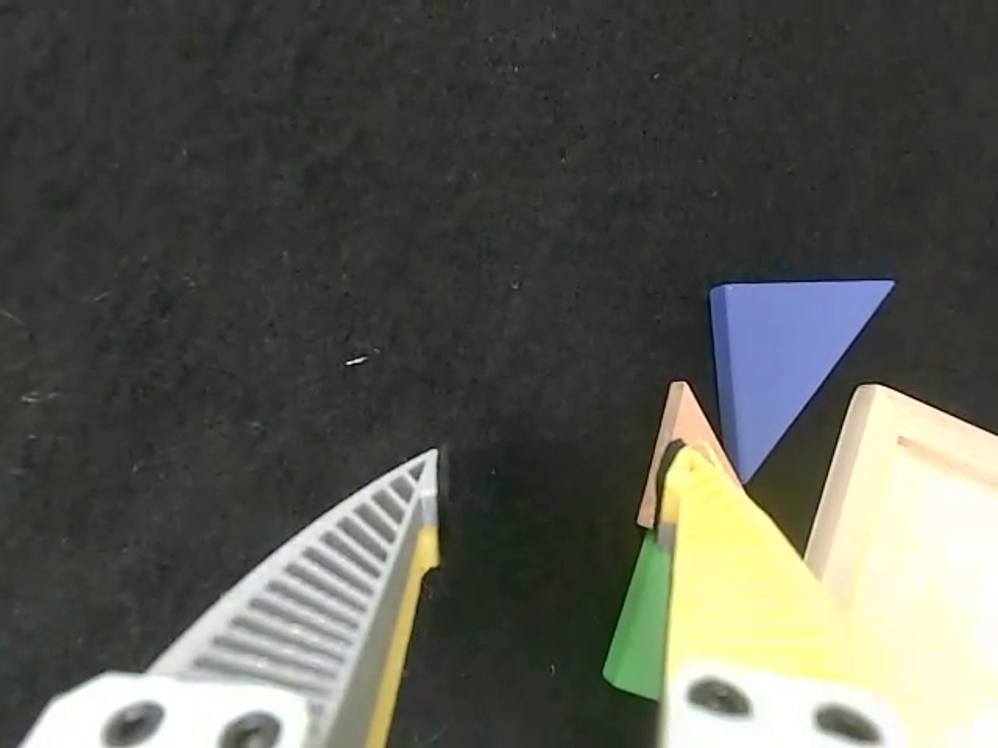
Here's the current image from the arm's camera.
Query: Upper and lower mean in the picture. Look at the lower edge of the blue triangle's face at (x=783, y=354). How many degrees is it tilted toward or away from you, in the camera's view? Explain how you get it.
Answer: Normal (right, down, forward): x=0.19, y=-0.05, z=-0.98
Result: 5 deg toward
